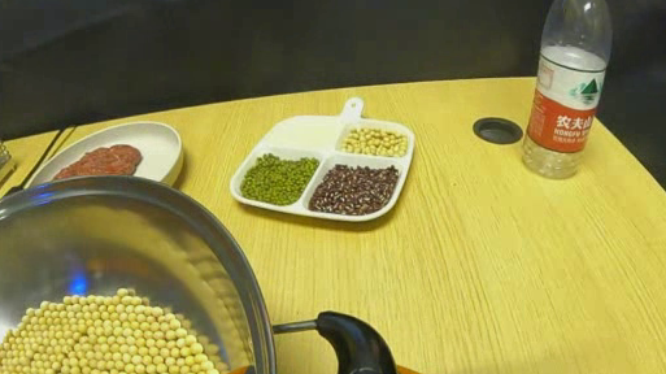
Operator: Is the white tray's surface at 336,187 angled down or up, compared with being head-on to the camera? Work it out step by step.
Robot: Normal (right, down, forward): x=-0.11, y=-0.73, z=-0.68
Result: Up
